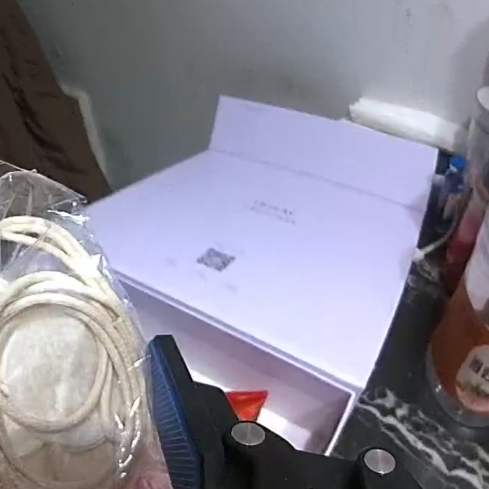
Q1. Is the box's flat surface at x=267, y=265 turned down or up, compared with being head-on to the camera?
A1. Up.

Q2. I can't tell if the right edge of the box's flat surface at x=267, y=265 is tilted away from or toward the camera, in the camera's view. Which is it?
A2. Away.

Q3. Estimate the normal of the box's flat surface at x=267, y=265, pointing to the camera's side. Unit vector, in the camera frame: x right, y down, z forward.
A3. (0.12, -0.85, -0.51)

